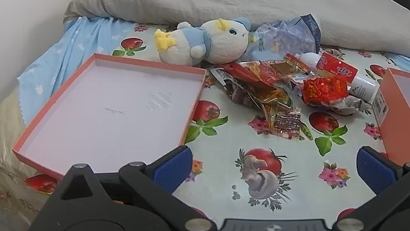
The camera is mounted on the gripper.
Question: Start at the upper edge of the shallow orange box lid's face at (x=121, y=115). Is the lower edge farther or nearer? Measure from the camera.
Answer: nearer

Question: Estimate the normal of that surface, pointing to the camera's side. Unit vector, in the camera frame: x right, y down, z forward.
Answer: x=0.04, y=-0.73, z=-0.68

